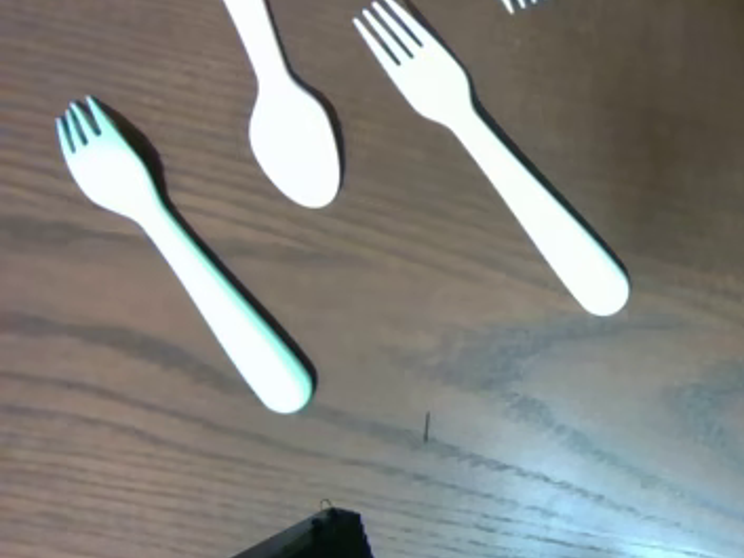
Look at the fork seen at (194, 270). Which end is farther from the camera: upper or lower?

Upper.

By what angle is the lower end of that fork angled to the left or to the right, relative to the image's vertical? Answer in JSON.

{"direction": "right", "degrees": 39}

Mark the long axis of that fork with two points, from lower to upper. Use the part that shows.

(304, 405) and (60, 108)

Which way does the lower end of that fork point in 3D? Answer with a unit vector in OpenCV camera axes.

x=0.58, y=0.78, z=-0.23

